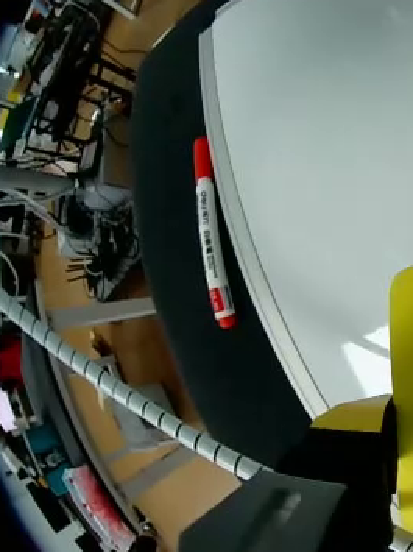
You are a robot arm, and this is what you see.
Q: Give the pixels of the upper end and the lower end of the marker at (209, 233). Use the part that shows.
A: (203, 137) and (228, 328)
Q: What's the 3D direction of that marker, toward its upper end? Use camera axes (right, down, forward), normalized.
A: x=-0.20, y=-0.97, z=0.17
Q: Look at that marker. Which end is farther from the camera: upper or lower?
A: the upper end
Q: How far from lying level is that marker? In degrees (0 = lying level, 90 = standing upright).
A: 1 degree
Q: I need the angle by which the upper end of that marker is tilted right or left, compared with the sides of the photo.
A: 8 degrees left
